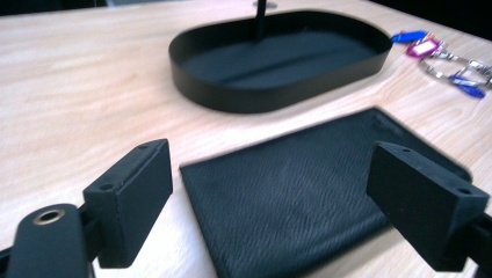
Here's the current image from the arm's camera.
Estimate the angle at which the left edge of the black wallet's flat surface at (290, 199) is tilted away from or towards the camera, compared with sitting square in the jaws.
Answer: Towards the camera by 3°.
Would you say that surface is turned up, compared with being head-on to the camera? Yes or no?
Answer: Yes.
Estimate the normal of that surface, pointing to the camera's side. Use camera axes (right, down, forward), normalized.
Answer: [0.06, -0.72, -0.69]
